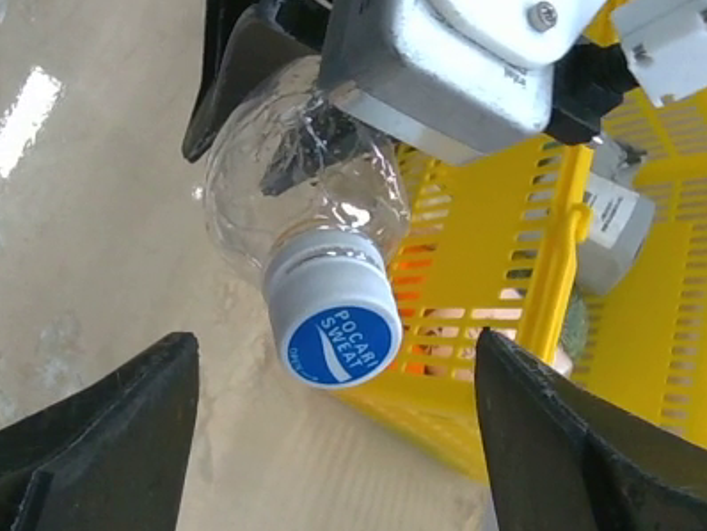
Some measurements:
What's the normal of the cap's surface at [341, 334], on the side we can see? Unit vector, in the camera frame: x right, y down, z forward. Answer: [0.14, 0.51, -0.85]
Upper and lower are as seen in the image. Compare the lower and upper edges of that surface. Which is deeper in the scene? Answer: lower
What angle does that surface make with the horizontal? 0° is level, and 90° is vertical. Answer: 48°
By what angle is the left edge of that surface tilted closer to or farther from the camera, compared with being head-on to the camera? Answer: closer by 9°
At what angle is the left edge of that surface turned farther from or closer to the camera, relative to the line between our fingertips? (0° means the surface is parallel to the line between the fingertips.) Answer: closer by 7°
